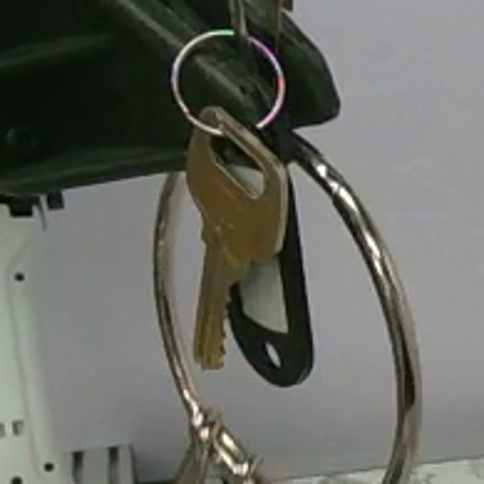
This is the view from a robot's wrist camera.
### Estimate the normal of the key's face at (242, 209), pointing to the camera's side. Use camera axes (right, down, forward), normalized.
x=-0.77, y=0.19, z=-0.60

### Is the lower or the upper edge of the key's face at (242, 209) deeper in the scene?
the lower edge

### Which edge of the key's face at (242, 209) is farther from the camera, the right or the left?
the left edge

